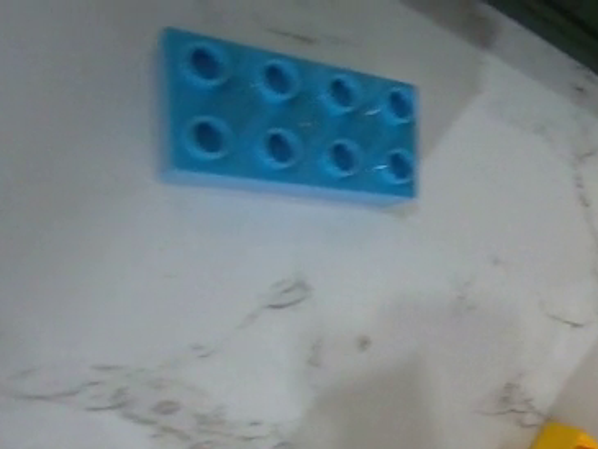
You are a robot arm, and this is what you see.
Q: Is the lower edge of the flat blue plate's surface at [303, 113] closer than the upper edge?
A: Yes
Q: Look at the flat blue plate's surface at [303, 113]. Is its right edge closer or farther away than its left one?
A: Farther away
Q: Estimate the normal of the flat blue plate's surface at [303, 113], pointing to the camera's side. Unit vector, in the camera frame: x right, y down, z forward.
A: x=0.31, y=-0.11, z=-0.95
